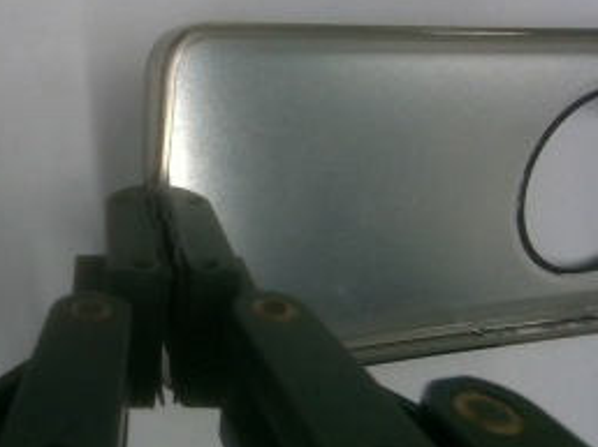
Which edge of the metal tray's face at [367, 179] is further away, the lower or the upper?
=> The lower edge.
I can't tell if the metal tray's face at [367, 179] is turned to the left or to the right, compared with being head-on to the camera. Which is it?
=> To the right.
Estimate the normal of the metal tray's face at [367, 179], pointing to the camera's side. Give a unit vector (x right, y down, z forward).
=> (0.44, 0.23, -0.87)
